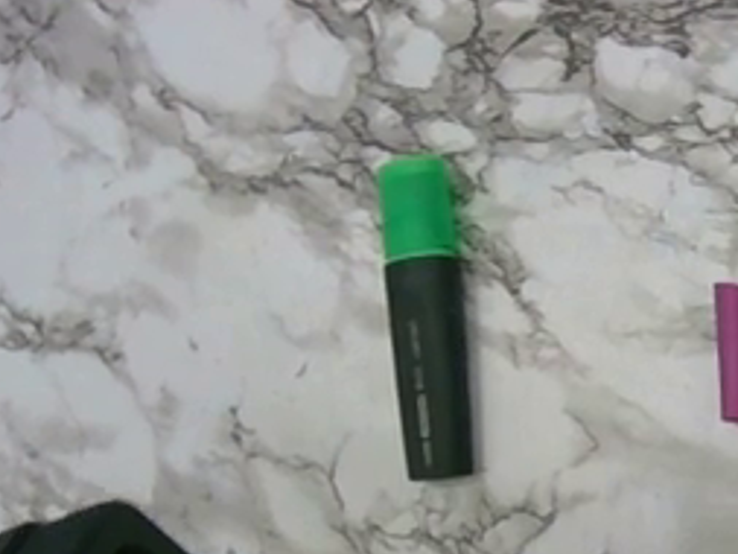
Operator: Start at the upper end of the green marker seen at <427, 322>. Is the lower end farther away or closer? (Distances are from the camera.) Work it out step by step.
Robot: Ends: lower <443, 478>; upper <411, 155>
Axis, upper to lower (right, down, forward): x=0.06, y=0.98, z=-0.21
Result: Closer
